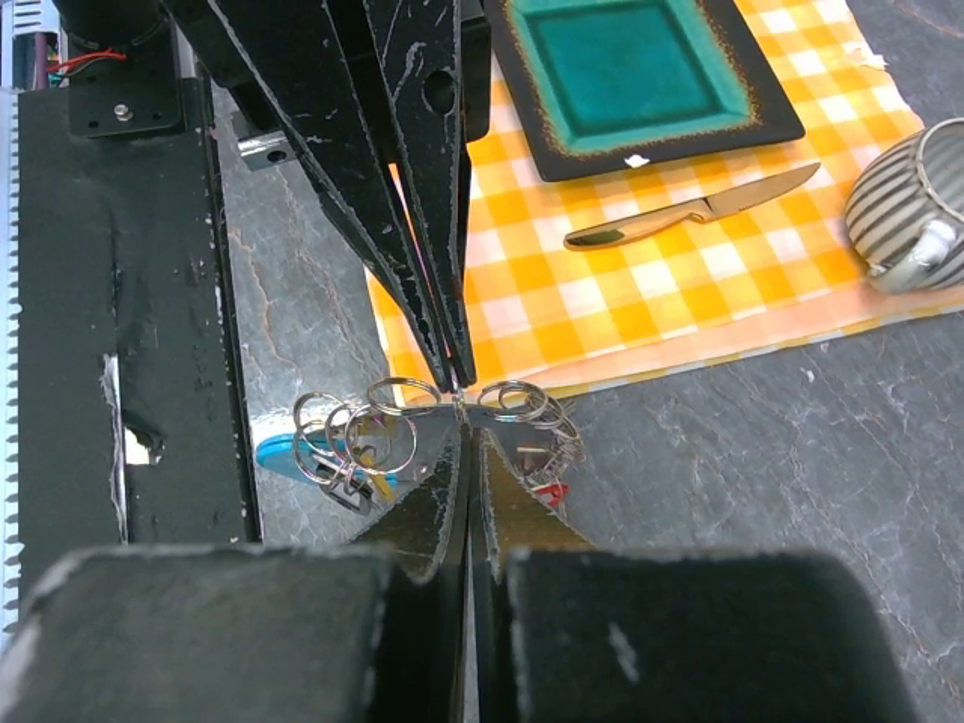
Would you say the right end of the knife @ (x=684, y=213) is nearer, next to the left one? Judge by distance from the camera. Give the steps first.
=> Ends: right (x=822, y=174); left (x=565, y=247)
Axis, left to right (right, down, forward): (0.93, -0.30, 0.21)
Result: No
